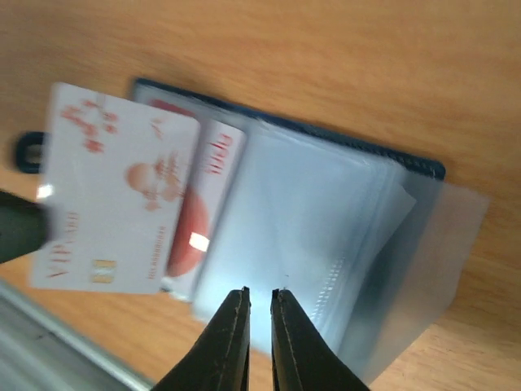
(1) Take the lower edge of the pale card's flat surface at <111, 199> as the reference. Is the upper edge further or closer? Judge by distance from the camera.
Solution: closer
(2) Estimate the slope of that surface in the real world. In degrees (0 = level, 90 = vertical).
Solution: 50°
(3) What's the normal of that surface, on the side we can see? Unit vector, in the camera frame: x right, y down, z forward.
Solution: x=0.44, y=0.31, z=-0.84
